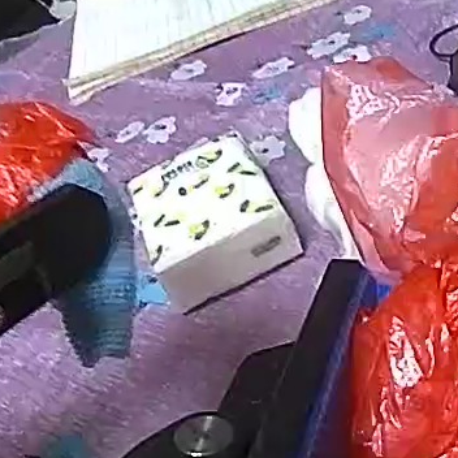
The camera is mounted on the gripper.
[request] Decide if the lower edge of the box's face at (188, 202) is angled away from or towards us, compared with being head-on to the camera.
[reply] Towards us
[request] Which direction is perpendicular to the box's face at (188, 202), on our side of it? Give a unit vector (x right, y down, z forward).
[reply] (-0.39, -0.74, -0.55)
